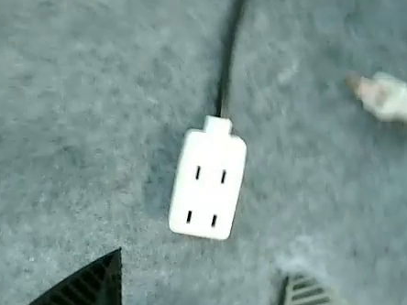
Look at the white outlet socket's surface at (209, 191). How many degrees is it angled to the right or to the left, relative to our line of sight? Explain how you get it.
Normal (right, down, forward): (0.02, 0.10, -1.00)
Result: to the right by 2 deg
